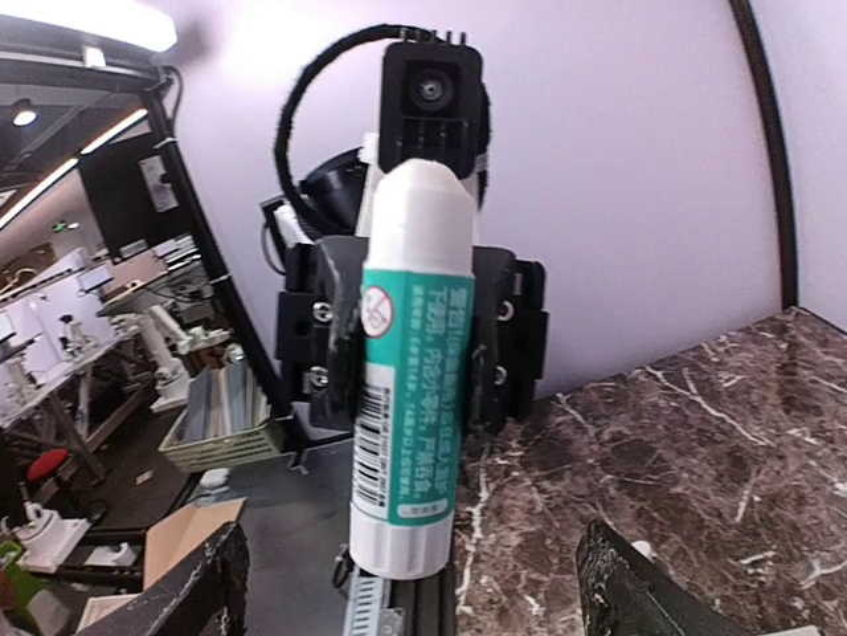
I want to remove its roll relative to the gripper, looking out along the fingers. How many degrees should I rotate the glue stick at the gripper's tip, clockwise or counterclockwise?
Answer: turn it 4 degrees counterclockwise
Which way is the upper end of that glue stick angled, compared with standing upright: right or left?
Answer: right
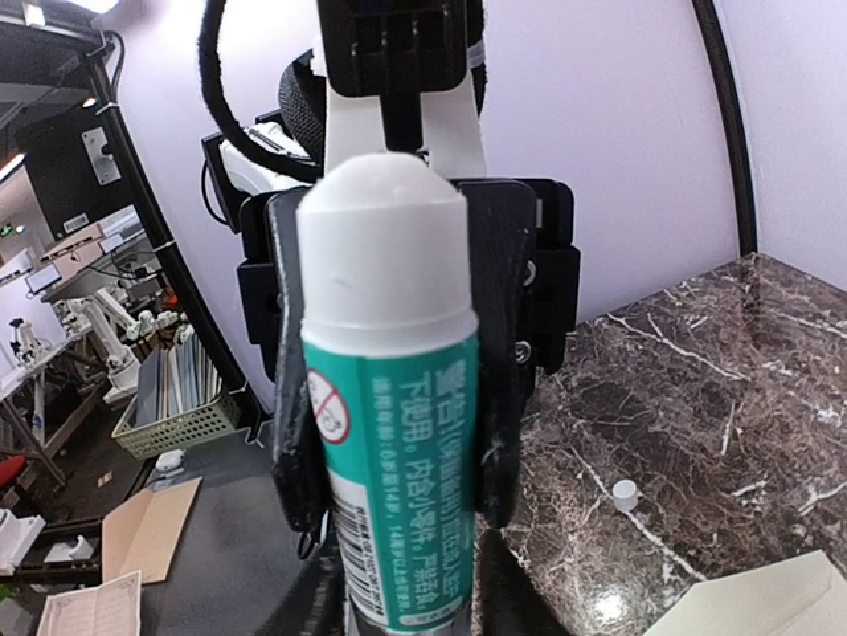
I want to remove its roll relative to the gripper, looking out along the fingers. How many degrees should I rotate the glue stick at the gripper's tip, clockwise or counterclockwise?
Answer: turn it 3 degrees clockwise
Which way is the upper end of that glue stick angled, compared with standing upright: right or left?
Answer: right
